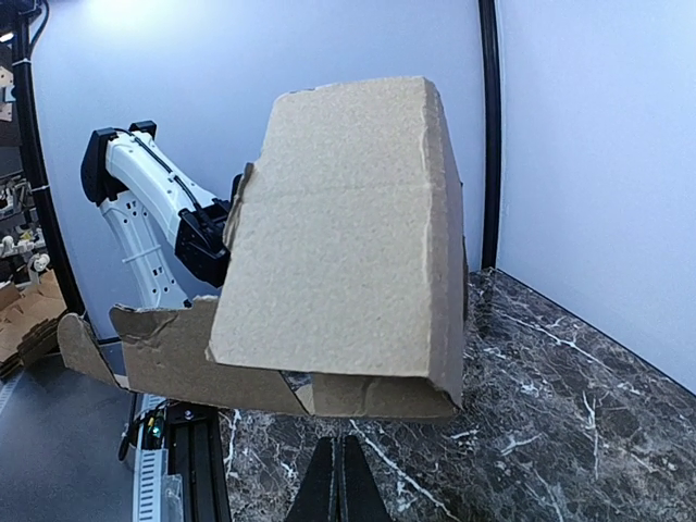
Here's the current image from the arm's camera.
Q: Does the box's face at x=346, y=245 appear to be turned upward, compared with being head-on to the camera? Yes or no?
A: Yes.
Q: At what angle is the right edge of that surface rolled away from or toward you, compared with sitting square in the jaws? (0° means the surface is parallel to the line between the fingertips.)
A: Toward by 15°.
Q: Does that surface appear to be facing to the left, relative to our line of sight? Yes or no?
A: Yes.
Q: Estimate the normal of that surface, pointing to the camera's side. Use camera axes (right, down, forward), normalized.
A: x=-0.25, y=-0.46, z=-0.85
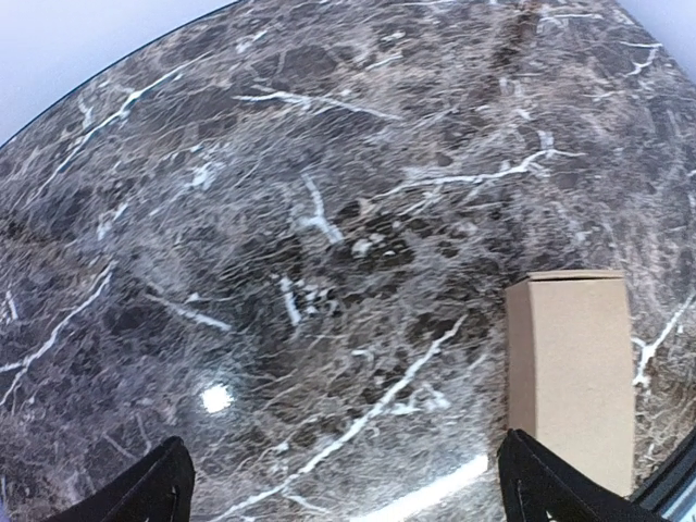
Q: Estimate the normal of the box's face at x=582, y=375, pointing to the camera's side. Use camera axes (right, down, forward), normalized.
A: x=-0.02, y=-0.27, z=-0.96
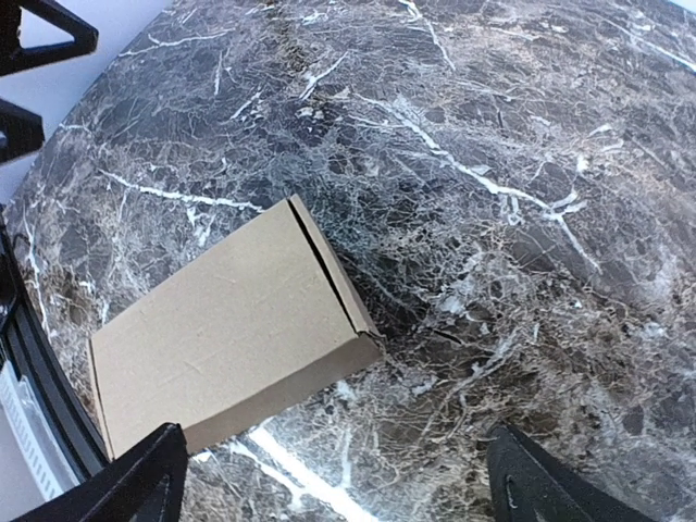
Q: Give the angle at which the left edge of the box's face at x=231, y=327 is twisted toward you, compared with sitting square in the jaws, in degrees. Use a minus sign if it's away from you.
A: -16
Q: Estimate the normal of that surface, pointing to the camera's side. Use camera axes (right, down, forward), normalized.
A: x=-0.26, y=-0.35, z=-0.90
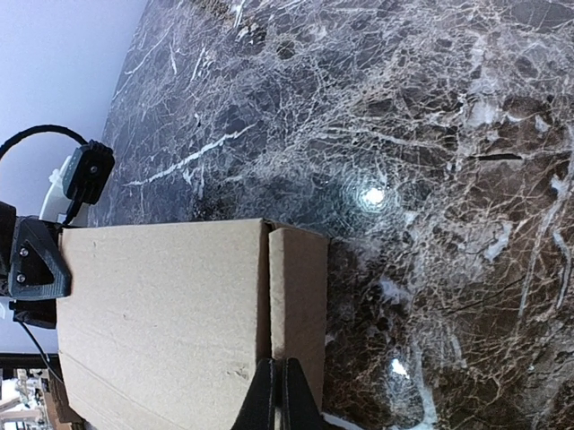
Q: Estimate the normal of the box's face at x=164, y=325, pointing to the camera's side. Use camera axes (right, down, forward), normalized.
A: x=-0.47, y=-0.11, z=-0.88
